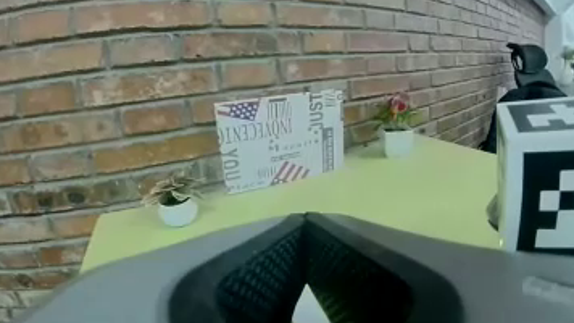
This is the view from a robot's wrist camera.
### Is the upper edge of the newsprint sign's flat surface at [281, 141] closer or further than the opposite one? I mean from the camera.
closer

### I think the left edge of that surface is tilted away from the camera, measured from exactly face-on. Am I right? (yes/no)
no

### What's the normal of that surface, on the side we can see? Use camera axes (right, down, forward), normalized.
x=0.36, y=0.35, z=-0.86

